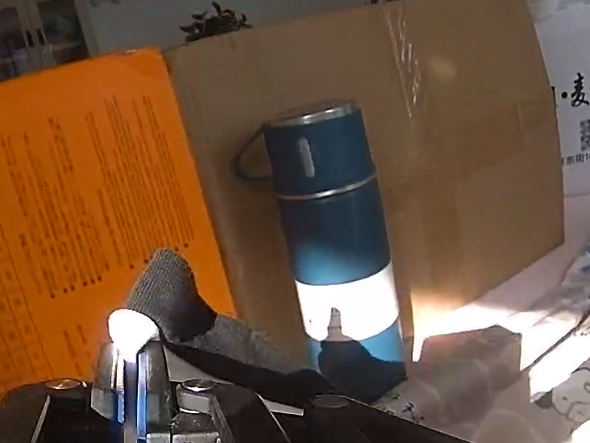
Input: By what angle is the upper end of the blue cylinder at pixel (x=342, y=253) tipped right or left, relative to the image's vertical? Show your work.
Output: Ends: upper (x=311, y=107); lower (x=366, y=400)
Result: left by 11°
